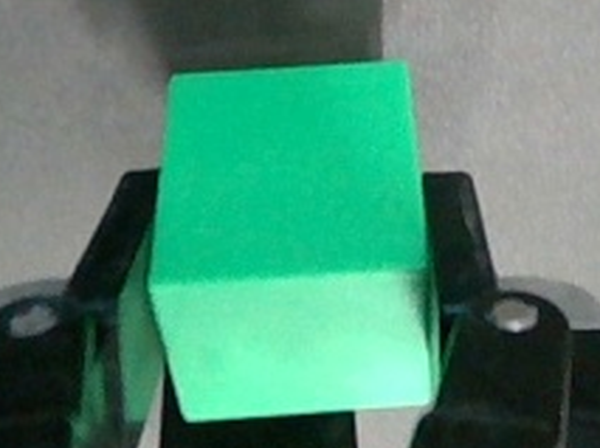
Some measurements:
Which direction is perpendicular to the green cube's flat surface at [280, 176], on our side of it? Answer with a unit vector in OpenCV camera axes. [-0.05, -0.56, -0.83]
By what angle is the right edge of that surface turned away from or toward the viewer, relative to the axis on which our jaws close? away from the viewer by 1 degree
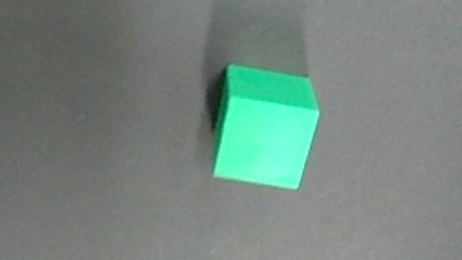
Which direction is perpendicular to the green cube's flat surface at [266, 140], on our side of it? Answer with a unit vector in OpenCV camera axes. [0.01, 0.39, -0.92]
